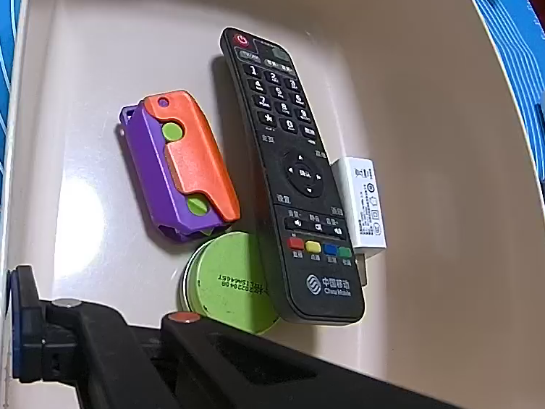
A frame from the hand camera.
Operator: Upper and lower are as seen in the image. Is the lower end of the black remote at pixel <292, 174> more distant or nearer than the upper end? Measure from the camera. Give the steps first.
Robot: Ends: lower <318, 331>; upper <250, 20>
Axis, upper to lower (right, down, forward): x=0.17, y=0.86, z=-0.48
Result: nearer
